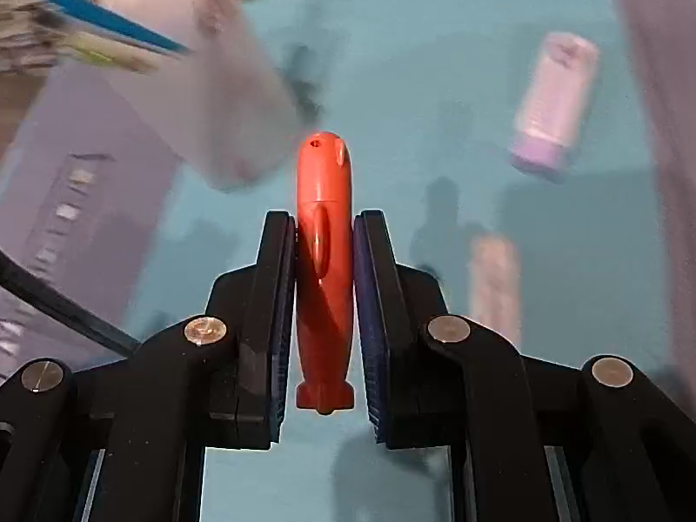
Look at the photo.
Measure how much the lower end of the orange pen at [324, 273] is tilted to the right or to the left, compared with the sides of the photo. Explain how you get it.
Ends: lower [323, 413]; upper [324, 131]
Result: 0 deg
